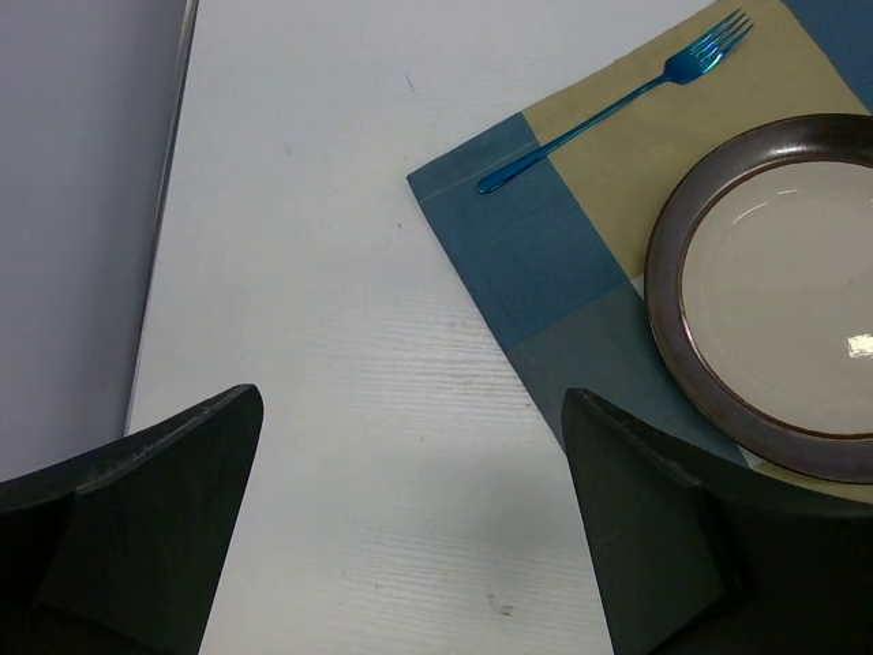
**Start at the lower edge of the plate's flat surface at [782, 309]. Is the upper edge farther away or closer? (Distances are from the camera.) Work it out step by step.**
Normal (right, down, forward): x=-0.12, y=-0.18, z=-0.98
Result: farther away

